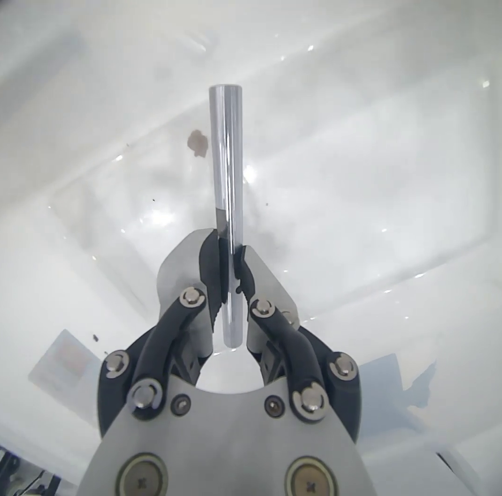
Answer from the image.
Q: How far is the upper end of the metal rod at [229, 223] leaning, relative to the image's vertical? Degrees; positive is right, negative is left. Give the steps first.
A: Ends: upper [226, 84]; lower [231, 348]
Result: -1
